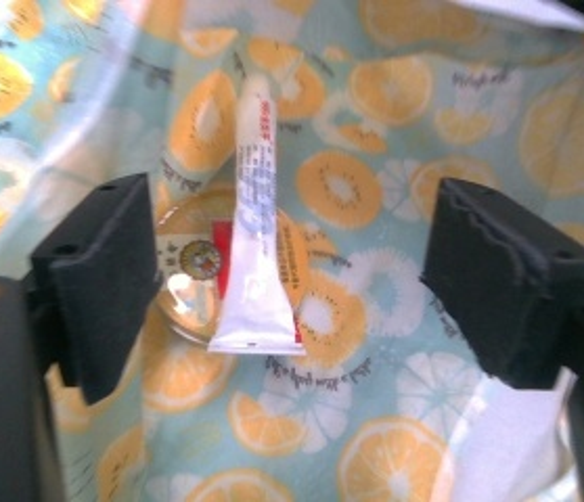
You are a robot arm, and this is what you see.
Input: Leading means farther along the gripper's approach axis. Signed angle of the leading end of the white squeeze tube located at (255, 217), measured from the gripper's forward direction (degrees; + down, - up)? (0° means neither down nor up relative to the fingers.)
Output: -50
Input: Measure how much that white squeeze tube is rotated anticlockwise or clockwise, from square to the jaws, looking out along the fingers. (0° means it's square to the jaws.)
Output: 0°.
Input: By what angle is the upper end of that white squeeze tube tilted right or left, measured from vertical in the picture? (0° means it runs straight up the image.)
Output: 0°.
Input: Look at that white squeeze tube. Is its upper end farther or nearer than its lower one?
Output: Farther.
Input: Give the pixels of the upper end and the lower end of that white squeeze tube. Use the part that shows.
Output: (255, 74) and (255, 355)
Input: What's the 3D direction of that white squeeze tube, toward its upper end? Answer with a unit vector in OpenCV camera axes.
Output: x=-0.03, y=-0.93, z=0.38
